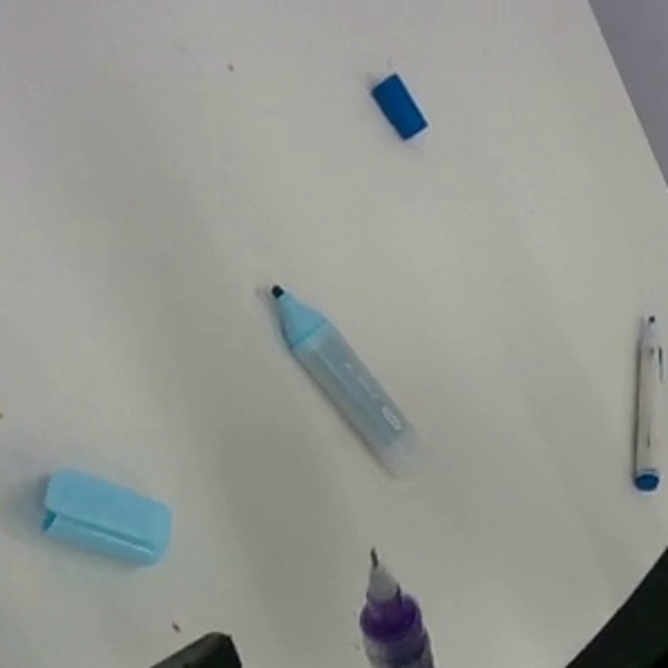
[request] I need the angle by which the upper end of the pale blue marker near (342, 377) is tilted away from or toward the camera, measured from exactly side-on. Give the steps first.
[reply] Ends: upper (271, 288); lower (410, 460)
Axis, lower to upper (right, down, forward): [-0.62, -0.78, -0.08]
Result: Toward by 7 degrees.
